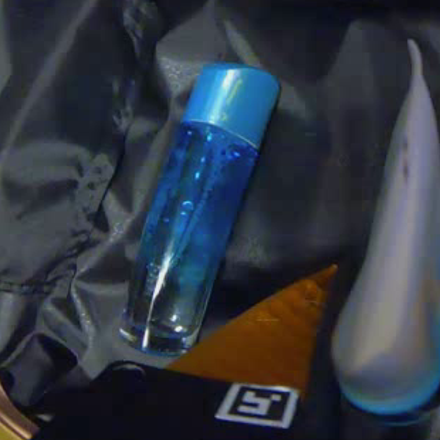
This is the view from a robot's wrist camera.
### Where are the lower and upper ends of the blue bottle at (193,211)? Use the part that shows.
(157,357) and (245,65)

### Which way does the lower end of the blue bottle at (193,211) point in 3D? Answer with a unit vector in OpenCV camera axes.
x=-0.27, y=0.96, z=0.00

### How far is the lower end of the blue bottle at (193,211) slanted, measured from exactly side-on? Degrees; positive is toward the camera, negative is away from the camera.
0

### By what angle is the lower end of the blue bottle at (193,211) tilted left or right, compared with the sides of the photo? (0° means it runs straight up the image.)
left by 17°

